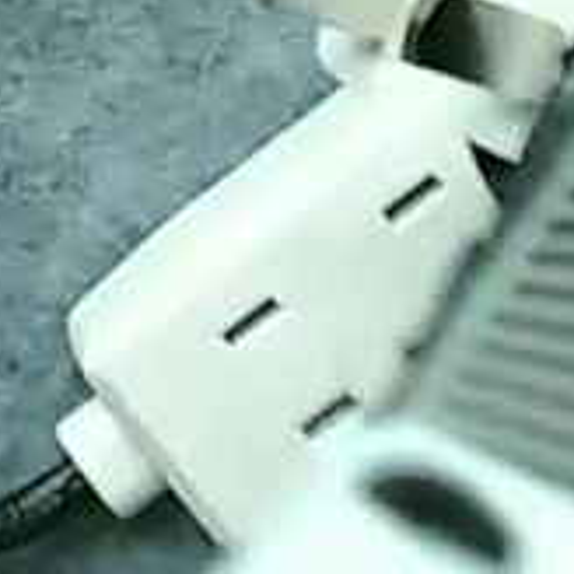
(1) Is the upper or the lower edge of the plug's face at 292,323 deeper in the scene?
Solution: lower
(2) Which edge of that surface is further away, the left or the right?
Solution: right
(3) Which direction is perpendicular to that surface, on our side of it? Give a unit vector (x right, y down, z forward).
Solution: [0.19, 0.16, -0.97]
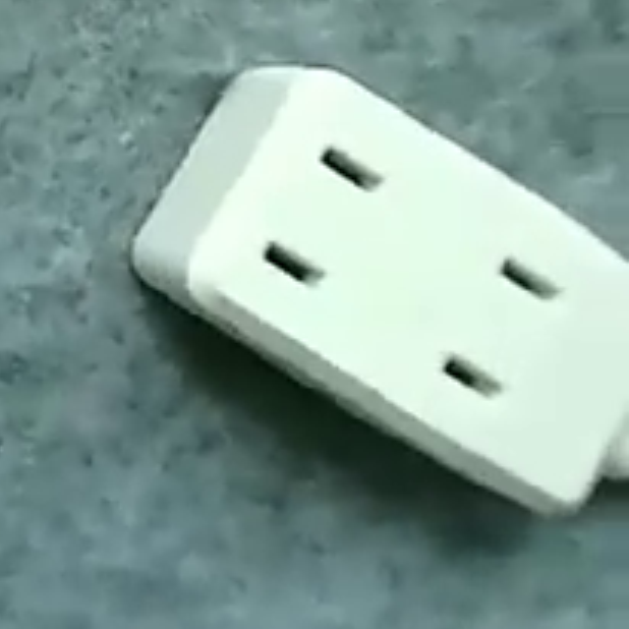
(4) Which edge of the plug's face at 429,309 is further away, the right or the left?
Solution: right
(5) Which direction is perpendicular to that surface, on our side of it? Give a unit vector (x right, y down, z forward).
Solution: [0.42, 0.13, -0.90]
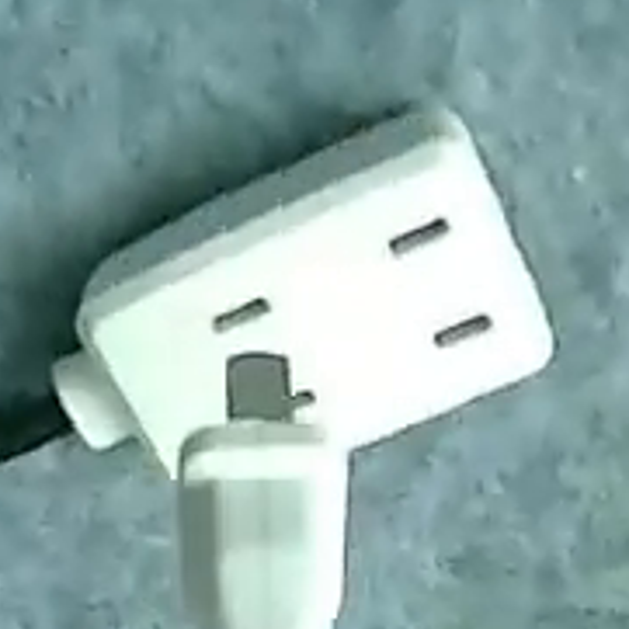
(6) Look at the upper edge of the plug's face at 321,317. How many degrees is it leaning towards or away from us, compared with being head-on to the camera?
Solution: towards by 16 degrees
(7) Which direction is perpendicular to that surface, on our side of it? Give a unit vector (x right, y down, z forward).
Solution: [-0.01, 0.27, -0.96]
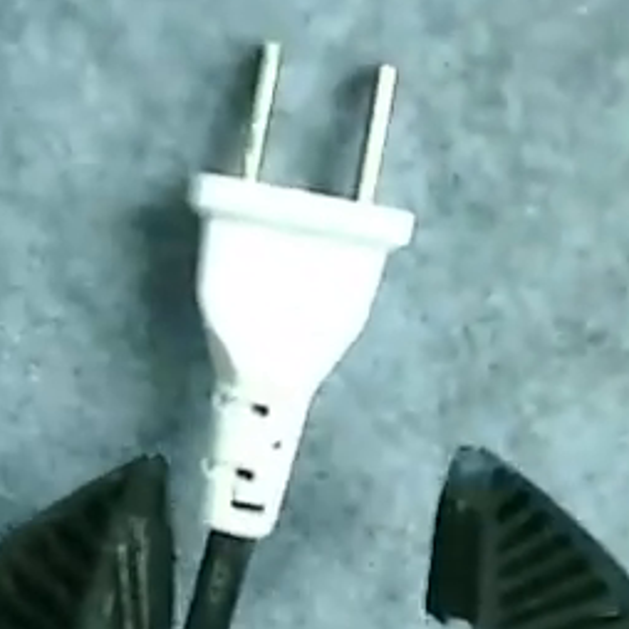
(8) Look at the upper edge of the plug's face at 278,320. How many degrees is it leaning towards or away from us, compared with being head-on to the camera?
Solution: towards by 15 degrees
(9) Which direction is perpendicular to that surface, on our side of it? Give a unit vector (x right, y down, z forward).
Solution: [0.10, 0.26, -0.96]
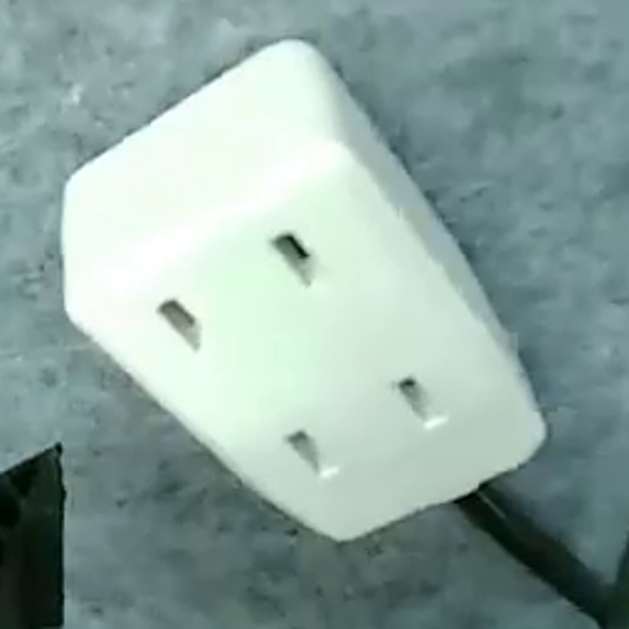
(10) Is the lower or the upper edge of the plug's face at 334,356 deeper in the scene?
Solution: lower
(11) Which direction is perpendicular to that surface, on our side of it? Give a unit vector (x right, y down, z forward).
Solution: [0.15, 0.63, -0.76]
